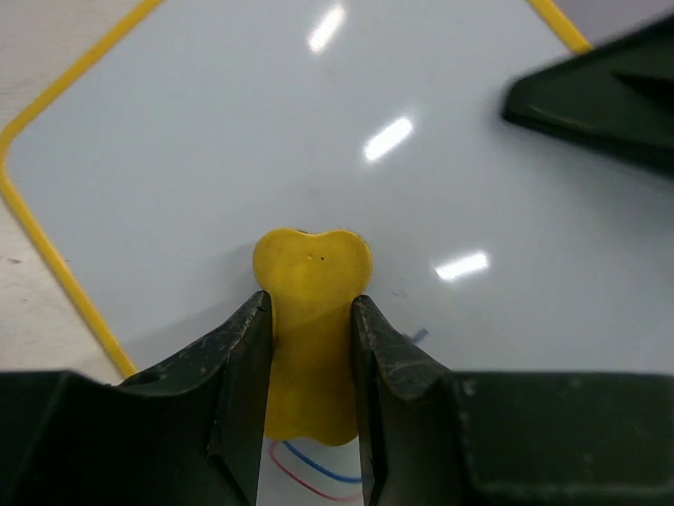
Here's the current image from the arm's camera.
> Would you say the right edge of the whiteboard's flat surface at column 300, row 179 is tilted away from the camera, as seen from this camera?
No
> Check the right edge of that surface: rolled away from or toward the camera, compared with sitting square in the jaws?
Toward
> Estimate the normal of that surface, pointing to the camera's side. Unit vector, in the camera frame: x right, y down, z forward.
(-0.20, 0.05, -0.98)
